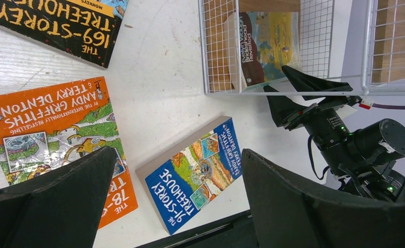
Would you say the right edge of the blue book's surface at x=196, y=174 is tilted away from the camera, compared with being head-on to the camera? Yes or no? Yes
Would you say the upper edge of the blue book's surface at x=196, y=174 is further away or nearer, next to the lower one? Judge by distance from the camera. Nearer
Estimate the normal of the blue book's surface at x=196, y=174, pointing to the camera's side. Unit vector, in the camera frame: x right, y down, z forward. x=0.64, y=0.15, z=-0.75
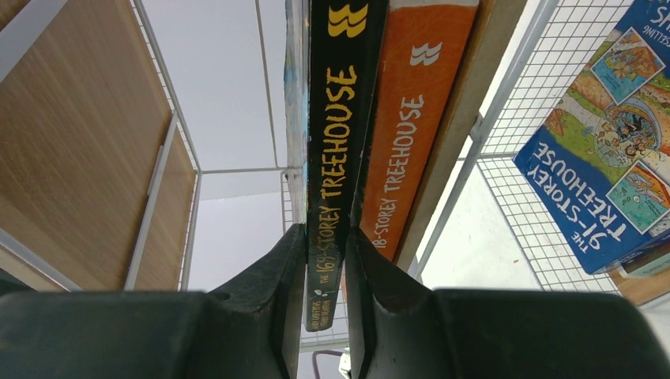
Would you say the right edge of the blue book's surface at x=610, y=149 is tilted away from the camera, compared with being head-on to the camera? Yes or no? No
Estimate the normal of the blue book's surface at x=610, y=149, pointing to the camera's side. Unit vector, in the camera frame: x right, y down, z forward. x=-0.99, y=0.09, z=-0.14
